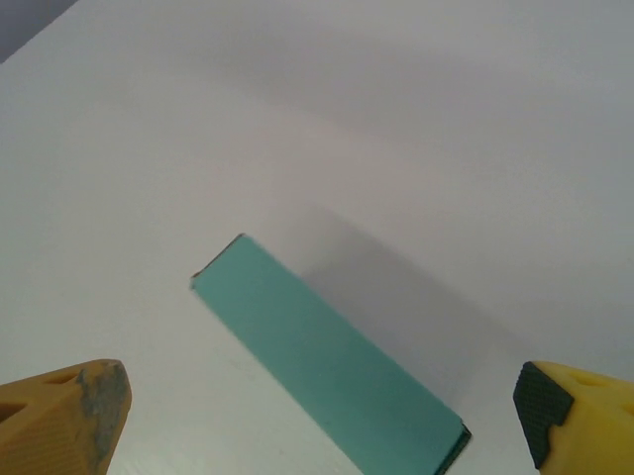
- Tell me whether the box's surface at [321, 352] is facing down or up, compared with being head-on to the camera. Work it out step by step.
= Normal (right, down, forward): x=-0.16, y=-0.45, z=-0.88
Result: up
